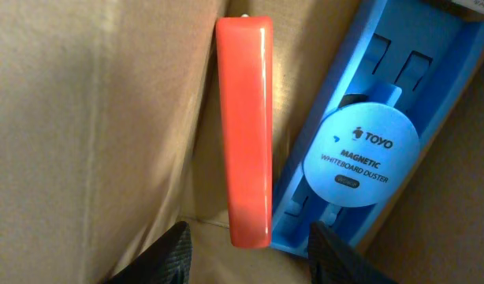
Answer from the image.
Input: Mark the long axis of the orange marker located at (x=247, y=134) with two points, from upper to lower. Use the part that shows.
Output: (x=242, y=17) and (x=251, y=247)
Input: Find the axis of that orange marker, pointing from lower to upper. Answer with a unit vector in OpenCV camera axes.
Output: (-0.05, -0.95, -0.31)
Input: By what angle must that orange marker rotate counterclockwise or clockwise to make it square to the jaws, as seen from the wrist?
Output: turn it 3 degrees clockwise
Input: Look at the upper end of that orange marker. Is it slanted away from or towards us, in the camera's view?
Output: towards us
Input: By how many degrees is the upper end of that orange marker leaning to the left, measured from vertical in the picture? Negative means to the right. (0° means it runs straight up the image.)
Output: 2
